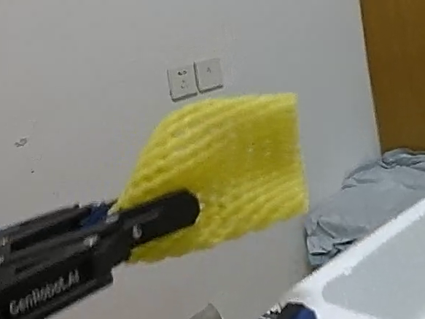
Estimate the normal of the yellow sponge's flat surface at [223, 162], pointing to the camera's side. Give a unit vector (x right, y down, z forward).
x=0.11, y=0.12, z=-0.99
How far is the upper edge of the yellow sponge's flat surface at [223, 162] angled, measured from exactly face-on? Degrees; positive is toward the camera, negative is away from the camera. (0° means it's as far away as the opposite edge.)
7
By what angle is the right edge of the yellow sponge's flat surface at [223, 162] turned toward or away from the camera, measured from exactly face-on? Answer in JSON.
{"direction": "away", "degrees": 8}
